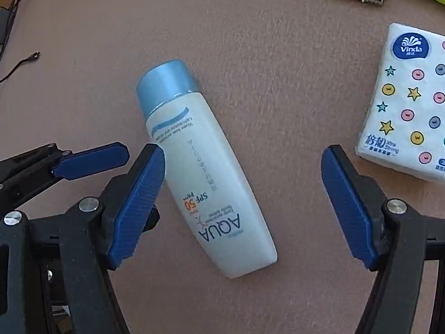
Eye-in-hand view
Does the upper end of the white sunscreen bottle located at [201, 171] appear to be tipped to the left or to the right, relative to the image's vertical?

Left.

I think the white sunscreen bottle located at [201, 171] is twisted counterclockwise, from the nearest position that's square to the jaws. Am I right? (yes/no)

Yes.

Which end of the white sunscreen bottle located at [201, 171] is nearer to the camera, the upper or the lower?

Lower.

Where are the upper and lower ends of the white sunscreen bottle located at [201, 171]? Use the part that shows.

[155, 65] and [255, 272]

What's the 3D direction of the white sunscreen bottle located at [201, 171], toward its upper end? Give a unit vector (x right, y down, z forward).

[-0.44, -0.89, 0.15]

